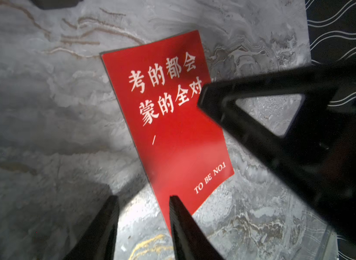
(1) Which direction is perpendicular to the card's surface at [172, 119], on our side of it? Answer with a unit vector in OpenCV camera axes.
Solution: [0.66, 0.04, -0.75]
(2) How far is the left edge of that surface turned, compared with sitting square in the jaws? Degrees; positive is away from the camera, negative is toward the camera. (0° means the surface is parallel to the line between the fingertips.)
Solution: -29
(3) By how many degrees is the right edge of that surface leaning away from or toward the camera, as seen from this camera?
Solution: Away by 39°
